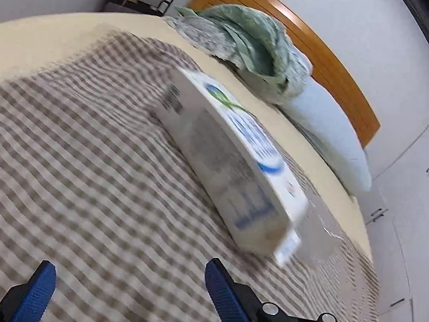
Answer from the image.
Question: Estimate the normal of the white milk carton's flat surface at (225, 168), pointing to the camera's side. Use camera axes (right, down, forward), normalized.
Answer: x=-0.59, y=0.05, z=-0.81

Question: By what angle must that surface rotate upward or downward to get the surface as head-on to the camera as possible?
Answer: turn it up by 5°

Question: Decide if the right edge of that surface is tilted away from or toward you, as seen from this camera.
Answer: toward

